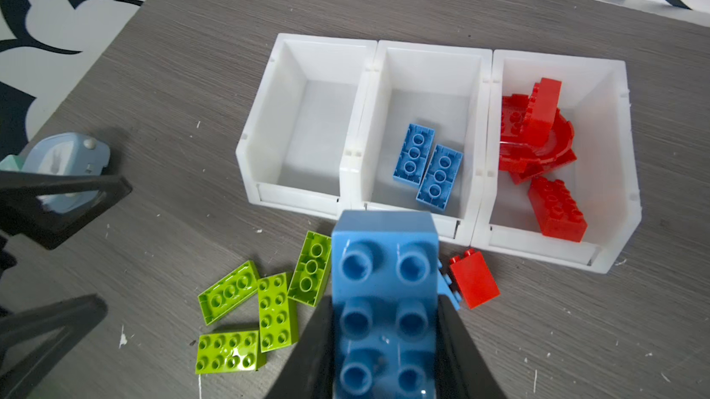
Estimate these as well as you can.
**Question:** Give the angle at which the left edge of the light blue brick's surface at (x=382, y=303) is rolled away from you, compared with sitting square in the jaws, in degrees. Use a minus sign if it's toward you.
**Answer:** 0

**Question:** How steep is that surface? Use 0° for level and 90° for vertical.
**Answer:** 26°

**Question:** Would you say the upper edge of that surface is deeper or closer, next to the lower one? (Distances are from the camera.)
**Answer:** Closer

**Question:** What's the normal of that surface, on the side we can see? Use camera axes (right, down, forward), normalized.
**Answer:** [-0.09, 0.23, -0.97]

